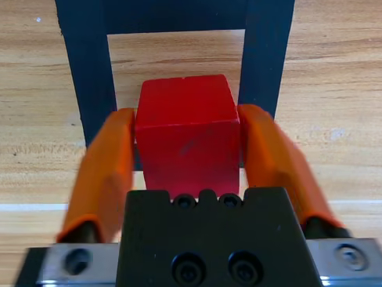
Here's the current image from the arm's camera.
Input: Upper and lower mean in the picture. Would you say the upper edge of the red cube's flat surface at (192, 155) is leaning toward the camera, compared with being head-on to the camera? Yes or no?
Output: Yes
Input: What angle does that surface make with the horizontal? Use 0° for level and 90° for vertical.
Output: 2°
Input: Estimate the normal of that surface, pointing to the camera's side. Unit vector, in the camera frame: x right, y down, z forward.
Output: [0.08, 0.61, -0.79]
